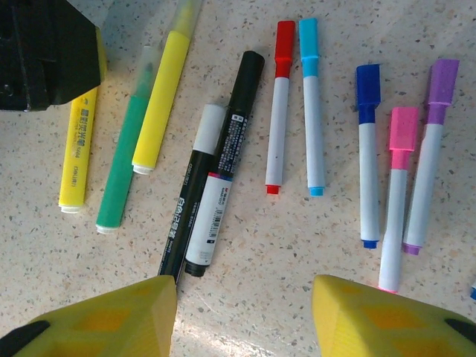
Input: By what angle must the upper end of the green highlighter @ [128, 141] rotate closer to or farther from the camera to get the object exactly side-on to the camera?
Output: turn it closer to the camera by 4 degrees
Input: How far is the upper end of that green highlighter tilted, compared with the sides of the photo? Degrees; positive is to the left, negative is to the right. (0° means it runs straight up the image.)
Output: -15
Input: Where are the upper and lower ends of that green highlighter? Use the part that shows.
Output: [153, 49] and [104, 233]
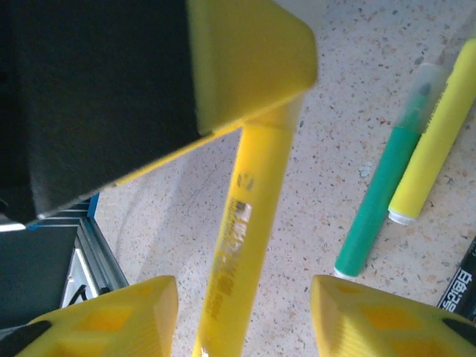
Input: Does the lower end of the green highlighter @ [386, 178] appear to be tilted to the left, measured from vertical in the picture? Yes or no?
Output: yes
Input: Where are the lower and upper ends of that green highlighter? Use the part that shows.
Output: [342, 279] and [434, 65]
